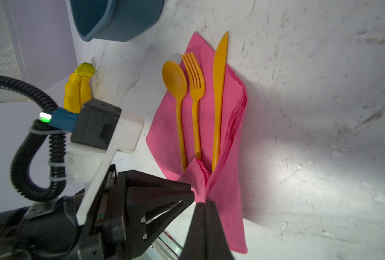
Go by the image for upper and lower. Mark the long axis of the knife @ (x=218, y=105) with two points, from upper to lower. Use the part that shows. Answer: (x=220, y=31) and (x=215, y=171)
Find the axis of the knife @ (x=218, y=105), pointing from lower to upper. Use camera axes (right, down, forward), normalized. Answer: (0.00, -0.97, -0.25)
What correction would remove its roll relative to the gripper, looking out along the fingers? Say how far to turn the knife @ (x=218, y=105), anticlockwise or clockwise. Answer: Turn it anticlockwise by 1 degree.
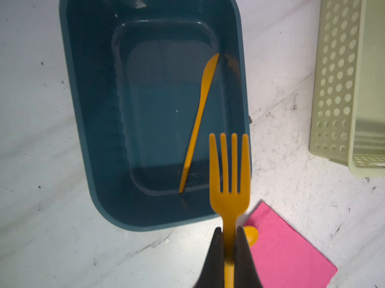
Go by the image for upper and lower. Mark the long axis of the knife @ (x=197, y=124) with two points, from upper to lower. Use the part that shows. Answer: (x=214, y=51) and (x=180, y=193)
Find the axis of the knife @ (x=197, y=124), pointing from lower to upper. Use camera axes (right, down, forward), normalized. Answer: (0.24, -0.97, -0.06)
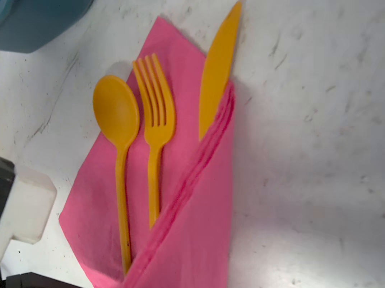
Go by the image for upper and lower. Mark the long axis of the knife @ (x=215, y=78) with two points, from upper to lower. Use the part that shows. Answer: (x=234, y=0) and (x=200, y=140)
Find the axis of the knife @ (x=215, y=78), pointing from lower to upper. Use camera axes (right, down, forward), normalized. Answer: (0.21, -0.98, -0.05)
